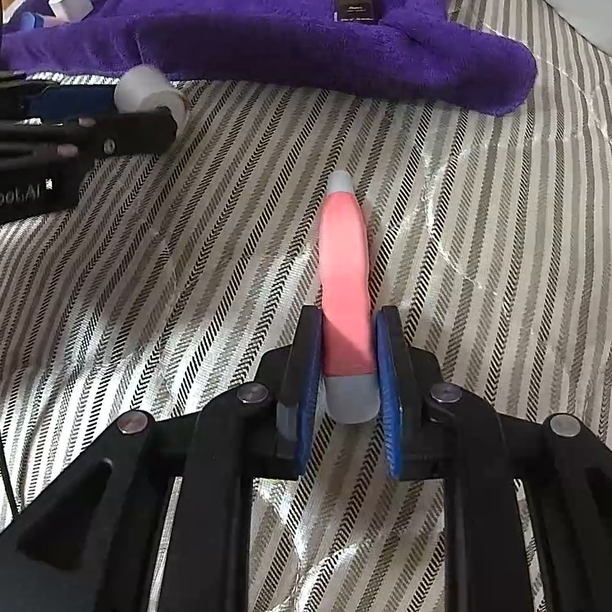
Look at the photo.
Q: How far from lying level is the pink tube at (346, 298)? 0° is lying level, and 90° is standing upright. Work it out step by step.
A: Ends: lower (353, 424); upper (339, 170)
Axis, upper to lower (right, down, forward): [0.02, 0.98, -0.22]
Up: [-0.12, -0.26, -0.96]
Result: 2°
